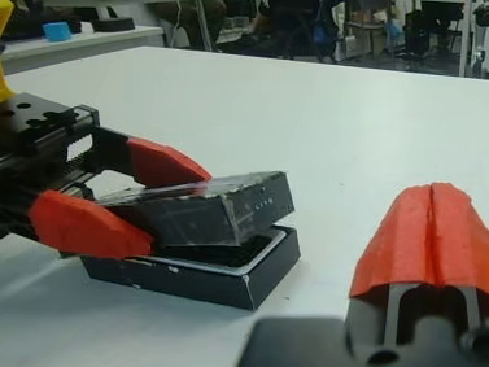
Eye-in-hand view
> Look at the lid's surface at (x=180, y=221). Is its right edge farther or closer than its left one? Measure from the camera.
closer
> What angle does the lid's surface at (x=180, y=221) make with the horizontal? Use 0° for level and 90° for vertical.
84°
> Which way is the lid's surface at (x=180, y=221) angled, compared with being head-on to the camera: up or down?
down
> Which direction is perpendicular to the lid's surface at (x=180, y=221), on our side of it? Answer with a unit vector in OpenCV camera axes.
(-0.52, 0.37, -0.77)
